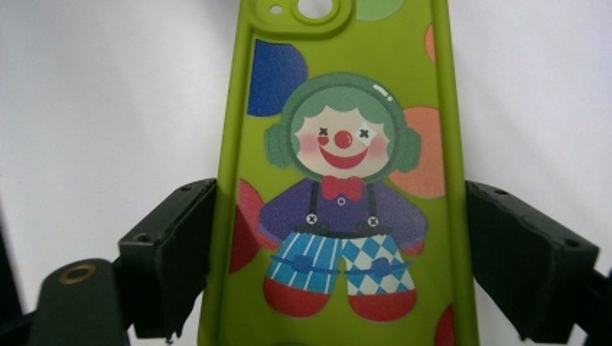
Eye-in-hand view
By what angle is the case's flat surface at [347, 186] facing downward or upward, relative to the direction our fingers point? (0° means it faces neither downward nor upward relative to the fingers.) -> 35 degrees up
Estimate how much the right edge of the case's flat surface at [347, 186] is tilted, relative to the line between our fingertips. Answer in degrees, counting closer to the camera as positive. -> 2
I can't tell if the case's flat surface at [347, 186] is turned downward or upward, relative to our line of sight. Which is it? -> up
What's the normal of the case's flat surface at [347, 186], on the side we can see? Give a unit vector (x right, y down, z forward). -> (-0.03, -0.31, -0.95)
